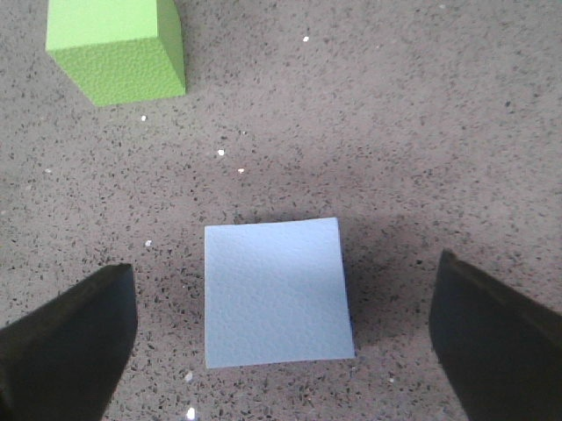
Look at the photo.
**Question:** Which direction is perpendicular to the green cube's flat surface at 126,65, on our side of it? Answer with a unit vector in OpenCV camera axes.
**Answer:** x=0.14, y=0.95, z=-0.27

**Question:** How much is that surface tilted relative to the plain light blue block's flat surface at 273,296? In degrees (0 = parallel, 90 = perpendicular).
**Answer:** 89 degrees

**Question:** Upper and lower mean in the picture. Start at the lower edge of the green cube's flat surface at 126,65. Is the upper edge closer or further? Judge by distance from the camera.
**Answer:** Closer

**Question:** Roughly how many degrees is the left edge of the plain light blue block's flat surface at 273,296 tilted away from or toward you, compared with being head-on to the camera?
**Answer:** Away from me by 3 degrees

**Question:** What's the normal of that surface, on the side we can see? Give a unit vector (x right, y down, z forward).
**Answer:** x=-0.04, y=-0.29, z=-0.96

